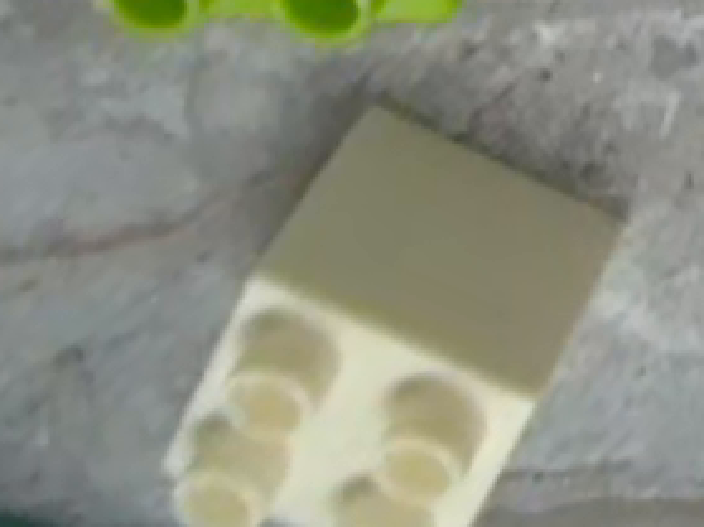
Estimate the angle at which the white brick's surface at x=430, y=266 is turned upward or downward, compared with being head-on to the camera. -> Upward by 30 degrees.
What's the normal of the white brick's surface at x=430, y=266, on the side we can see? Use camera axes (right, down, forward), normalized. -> x=0.19, y=-0.49, z=-0.85
